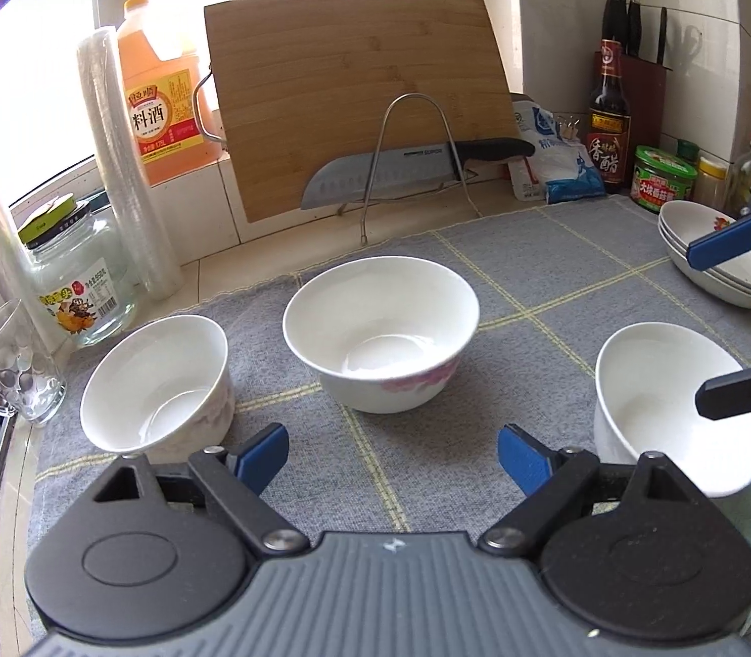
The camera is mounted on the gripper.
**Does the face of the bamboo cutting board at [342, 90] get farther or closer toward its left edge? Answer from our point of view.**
closer

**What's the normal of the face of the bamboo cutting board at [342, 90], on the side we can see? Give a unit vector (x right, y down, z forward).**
[0.38, 0.27, -0.89]

